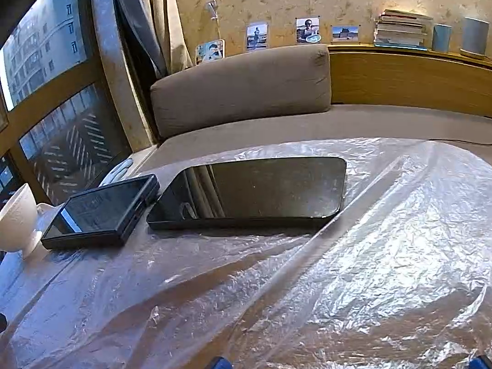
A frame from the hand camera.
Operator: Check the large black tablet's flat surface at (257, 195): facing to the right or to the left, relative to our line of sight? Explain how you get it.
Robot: Normal (right, down, forward): (-0.27, -0.80, -0.53)
Result: left
